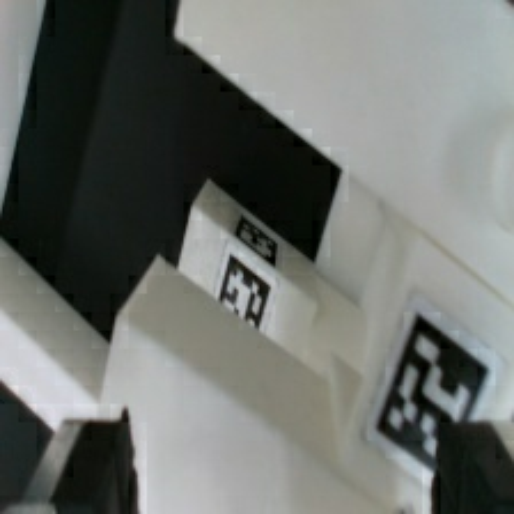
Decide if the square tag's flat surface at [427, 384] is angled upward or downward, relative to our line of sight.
downward
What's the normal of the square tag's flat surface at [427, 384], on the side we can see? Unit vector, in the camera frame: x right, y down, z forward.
[-0.08, 0.29, -0.95]
